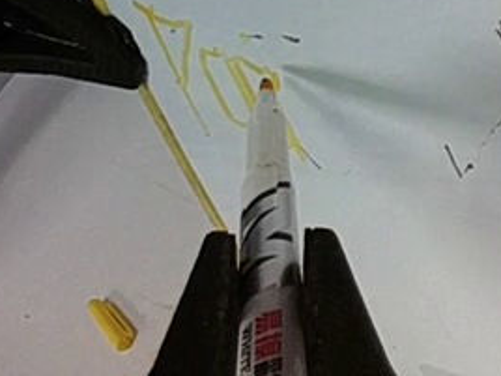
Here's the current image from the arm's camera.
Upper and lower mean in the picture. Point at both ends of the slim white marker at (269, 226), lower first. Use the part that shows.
(270, 375) and (269, 77)
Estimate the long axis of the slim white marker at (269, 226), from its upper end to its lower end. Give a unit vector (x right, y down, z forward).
(-0.02, 0.58, -0.82)
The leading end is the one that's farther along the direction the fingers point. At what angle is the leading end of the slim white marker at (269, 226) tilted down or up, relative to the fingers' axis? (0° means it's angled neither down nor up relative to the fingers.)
14° down.
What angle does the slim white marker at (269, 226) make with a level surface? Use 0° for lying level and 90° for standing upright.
24°.
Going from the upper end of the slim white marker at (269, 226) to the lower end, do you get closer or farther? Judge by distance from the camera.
Closer.
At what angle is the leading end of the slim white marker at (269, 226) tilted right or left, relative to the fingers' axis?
0°.
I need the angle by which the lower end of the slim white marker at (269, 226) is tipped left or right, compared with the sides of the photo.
0°.
